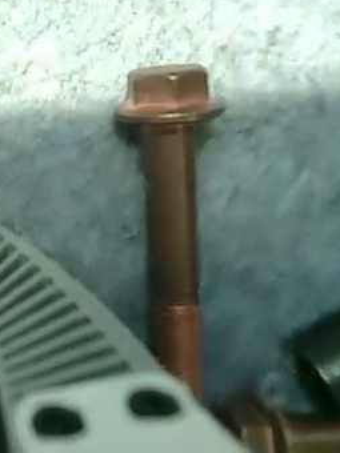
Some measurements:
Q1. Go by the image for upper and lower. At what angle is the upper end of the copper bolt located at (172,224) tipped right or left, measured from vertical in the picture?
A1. Left by 1°.

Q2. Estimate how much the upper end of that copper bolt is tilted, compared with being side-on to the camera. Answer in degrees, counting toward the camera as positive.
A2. 22

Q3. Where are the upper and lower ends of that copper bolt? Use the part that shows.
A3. (168,66) and (175,395)

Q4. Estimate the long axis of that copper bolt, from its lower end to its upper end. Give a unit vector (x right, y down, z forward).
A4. [0.01, -0.93, -0.36]

